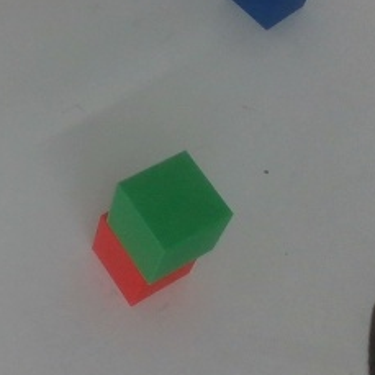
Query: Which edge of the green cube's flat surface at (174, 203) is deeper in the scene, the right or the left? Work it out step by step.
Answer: Normal (right, down, forward): (0.18, -0.44, -0.88)
Result: right
